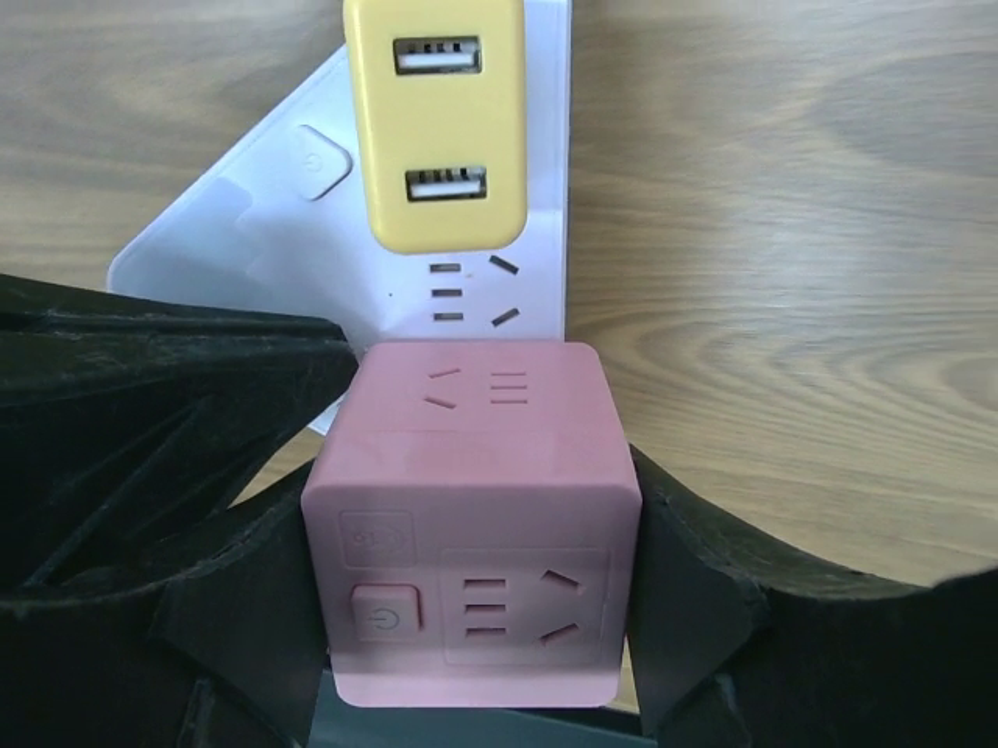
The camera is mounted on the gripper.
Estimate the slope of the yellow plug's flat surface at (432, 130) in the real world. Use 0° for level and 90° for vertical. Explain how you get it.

Normal (right, down, forward): (0.00, 0.47, -0.88)
Up: (-0.21, 0.49, -0.84)
Result: 12°.

